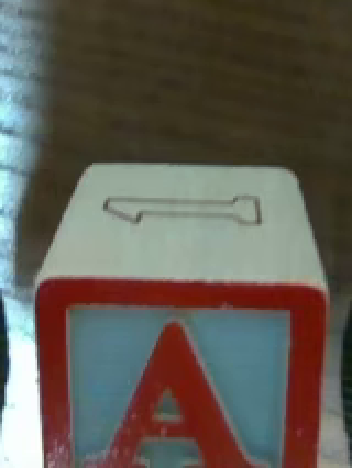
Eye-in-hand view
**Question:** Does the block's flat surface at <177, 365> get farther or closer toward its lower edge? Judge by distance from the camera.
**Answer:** farther

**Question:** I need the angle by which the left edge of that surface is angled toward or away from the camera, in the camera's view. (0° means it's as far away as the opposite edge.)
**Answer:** 2 degrees away

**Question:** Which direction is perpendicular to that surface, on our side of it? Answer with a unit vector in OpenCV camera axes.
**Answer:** (-0.03, 0.44, -0.90)

